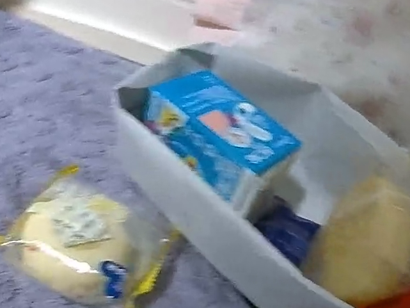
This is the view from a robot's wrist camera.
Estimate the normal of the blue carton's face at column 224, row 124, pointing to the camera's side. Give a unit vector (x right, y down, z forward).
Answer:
[0.25, -0.69, -0.68]
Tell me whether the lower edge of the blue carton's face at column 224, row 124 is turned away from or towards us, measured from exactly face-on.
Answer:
towards us
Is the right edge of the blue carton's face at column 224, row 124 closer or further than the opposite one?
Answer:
further
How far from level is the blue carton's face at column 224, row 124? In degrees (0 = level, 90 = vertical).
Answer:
10 degrees
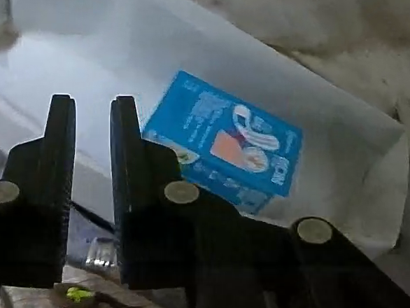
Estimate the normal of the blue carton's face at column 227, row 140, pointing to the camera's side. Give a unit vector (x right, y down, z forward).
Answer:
[0.35, -0.53, -0.77]
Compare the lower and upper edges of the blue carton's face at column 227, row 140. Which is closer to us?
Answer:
the lower edge
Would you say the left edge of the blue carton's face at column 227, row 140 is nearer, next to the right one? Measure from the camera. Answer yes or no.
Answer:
yes
